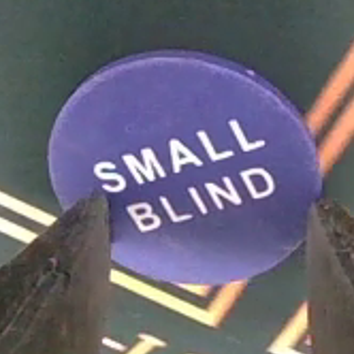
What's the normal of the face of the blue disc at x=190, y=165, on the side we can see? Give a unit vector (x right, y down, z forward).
x=-0.16, y=0.54, z=-0.82

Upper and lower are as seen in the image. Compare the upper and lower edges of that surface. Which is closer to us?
Upper

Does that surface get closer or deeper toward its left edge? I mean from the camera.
Deeper

